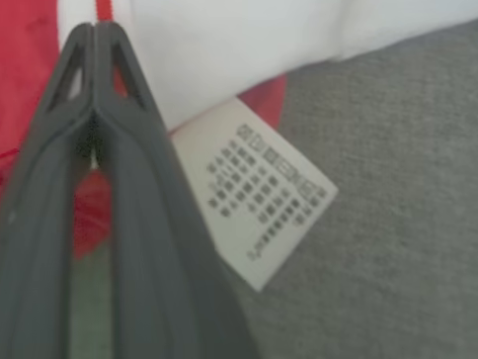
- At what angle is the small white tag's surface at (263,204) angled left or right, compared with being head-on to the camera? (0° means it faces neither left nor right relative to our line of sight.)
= right by 17 deg
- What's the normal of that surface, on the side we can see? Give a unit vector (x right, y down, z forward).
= x=0.26, y=-0.02, z=-0.97
